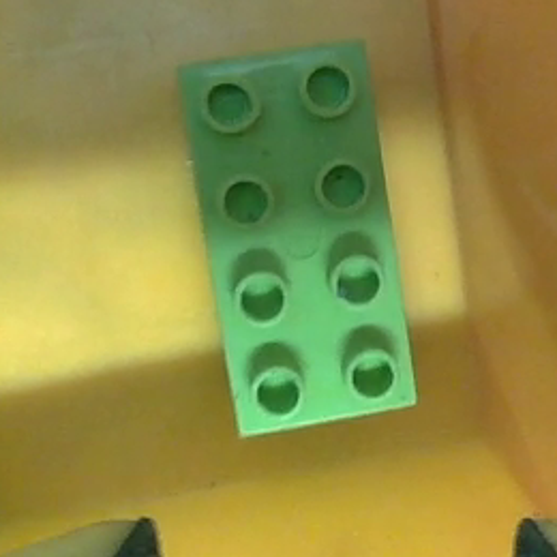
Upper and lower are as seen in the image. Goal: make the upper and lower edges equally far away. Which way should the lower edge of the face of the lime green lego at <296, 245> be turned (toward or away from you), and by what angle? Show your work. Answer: Normal (right, down, forward): (0.05, 0.14, -0.99)
Result: Turn it toward me by 6 deg
